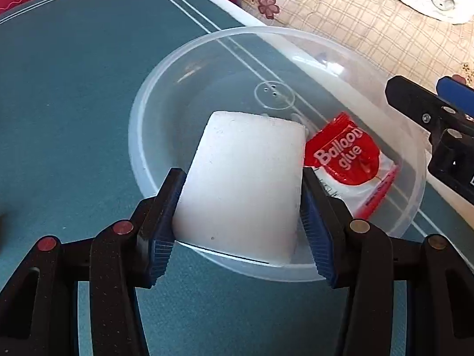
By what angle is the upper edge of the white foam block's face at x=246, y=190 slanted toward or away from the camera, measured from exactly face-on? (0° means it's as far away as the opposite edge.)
away from the camera by 20 deg
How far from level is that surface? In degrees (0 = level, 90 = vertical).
5 deg
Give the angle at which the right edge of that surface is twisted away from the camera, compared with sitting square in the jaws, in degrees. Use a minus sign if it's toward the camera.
1
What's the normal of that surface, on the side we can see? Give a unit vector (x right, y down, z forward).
x=0.01, y=-0.39, z=-0.92
